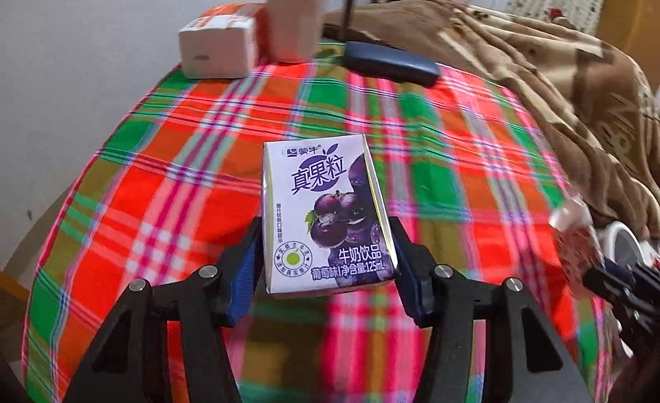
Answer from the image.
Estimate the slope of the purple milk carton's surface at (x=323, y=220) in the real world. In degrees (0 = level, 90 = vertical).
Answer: 7 degrees
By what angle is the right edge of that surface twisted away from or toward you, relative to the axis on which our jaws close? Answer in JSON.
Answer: {"direction": "away", "degrees": 1}
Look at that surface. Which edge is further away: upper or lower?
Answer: upper
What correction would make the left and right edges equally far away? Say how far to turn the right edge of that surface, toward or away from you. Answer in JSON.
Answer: {"turn": "toward", "degrees": 2}
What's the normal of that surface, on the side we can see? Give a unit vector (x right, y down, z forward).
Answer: [0.05, -0.46, -0.89]
